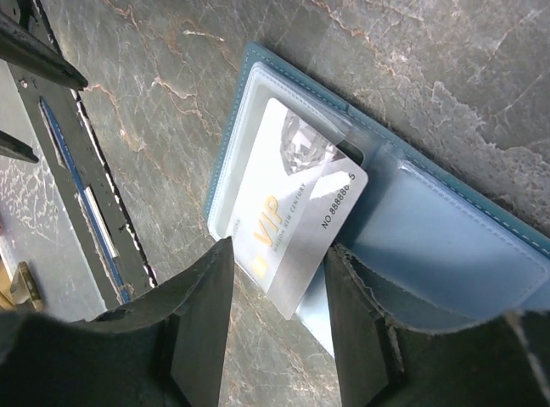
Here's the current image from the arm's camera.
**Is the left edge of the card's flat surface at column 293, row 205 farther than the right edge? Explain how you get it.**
Normal (right, down, forward): [-0.70, 0.21, -0.68]
Result: Yes.

